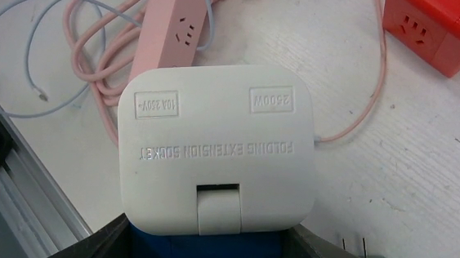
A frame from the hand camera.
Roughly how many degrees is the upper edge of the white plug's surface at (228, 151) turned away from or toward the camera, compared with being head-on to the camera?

Away by 3 degrees.

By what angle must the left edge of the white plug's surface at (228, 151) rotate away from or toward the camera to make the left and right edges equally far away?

Turn it away from the camera by 4 degrees.

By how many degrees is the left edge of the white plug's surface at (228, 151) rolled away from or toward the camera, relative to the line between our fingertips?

Toward by 1 degree.

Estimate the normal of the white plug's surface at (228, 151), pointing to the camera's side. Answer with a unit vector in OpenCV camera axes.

(0.07, -0.13, -0.99)

